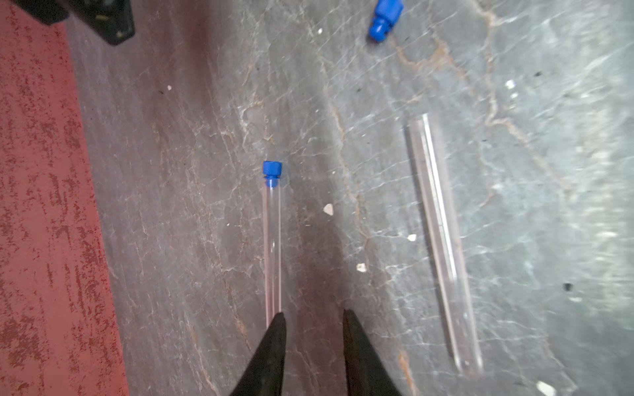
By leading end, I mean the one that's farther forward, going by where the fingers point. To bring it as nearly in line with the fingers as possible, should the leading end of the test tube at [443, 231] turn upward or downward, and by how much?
Turn it down by 64°.

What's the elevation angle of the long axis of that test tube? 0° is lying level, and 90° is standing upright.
0°.

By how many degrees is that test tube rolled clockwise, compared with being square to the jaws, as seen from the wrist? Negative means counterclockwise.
-12

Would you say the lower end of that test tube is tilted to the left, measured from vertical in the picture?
No.

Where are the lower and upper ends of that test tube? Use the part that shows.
[469, 375] and [422, 114]

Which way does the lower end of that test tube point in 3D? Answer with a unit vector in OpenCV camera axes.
(0.20, 0.98, 0.02)

